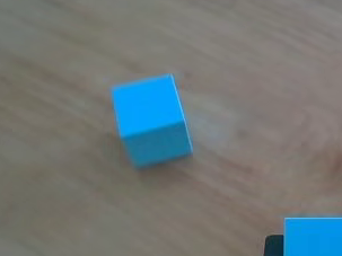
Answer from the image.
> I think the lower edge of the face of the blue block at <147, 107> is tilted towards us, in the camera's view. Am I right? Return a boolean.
True
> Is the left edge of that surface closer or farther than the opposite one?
Farther.
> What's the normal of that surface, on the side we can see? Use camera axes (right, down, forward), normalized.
[-0.18, -0.53, -0.83]
